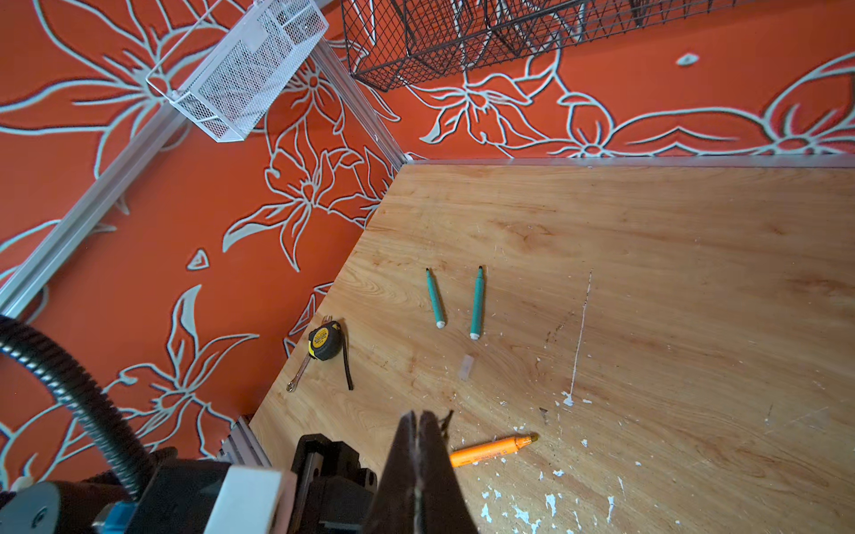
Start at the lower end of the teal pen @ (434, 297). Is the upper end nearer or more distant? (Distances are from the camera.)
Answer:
more distant
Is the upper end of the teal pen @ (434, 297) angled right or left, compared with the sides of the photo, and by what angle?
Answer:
13 degrees left
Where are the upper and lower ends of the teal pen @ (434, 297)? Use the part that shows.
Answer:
(427, 268) and (441, 328)
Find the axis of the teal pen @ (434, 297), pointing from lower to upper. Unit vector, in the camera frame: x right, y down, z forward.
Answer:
(-0.19, -0.76, 0.63)
